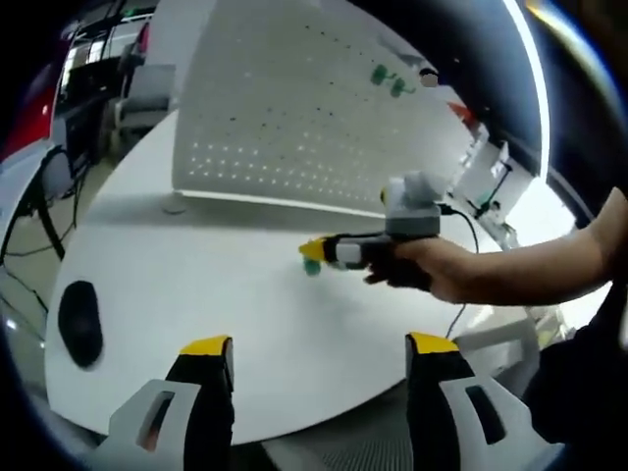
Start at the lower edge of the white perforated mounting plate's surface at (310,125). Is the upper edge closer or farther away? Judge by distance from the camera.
Closer
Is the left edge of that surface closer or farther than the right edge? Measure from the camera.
Closer
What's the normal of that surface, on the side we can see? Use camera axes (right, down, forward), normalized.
(0.33, 0.70, -0.63)
